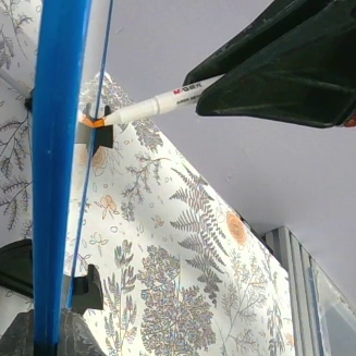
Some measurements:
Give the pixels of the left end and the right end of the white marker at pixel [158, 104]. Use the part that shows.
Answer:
[101, 123] and [219, 84]
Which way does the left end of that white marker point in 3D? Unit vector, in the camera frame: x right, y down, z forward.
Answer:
[-0.94, 0.29, -0.20]
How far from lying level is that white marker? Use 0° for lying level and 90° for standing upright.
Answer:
52 deg
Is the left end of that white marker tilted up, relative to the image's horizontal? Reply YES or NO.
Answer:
NO
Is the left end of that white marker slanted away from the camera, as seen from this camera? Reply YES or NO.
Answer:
NO
